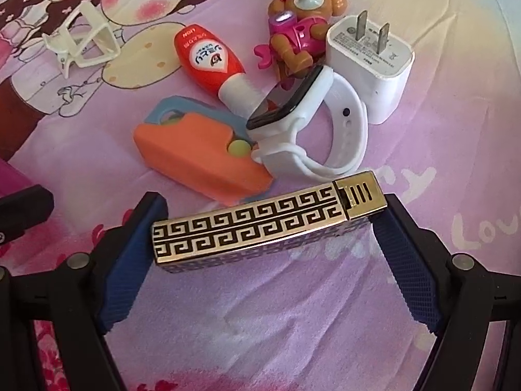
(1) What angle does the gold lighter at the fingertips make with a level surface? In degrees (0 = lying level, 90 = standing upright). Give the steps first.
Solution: Ends: right (381, 189); left (153, 251)
Axis, left to right (right, down, forward): (0.96, -0.25, 0.10)
Up: (-0.08, -0.35, -0.93)
Result: 5°
